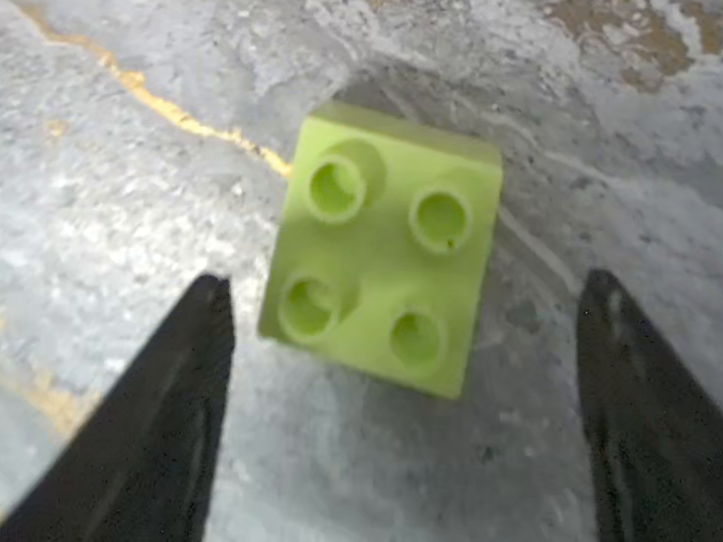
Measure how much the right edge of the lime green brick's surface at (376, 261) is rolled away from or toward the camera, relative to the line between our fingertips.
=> Toward by 5 degrees
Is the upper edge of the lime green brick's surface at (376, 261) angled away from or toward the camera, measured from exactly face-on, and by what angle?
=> Toward by 17 degrees
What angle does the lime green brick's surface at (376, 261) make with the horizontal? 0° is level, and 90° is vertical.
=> 1 degree
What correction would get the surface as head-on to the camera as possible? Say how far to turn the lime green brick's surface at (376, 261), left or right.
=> Turn it right by 8 degrees
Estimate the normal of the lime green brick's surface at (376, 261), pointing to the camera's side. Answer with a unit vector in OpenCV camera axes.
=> x=-0.15, y=0.29, z=-0.94
